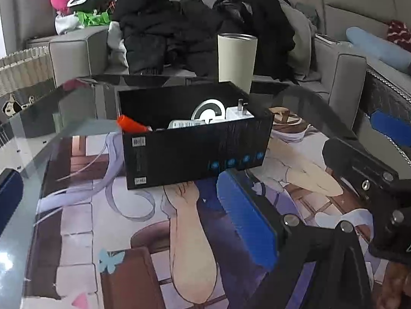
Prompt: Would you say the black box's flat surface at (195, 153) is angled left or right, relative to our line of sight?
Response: Right

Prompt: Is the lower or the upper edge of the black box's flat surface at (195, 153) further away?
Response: The lower edge

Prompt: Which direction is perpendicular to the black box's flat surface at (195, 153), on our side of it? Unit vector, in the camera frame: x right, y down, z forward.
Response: (0.37, 0.57, -0.73)

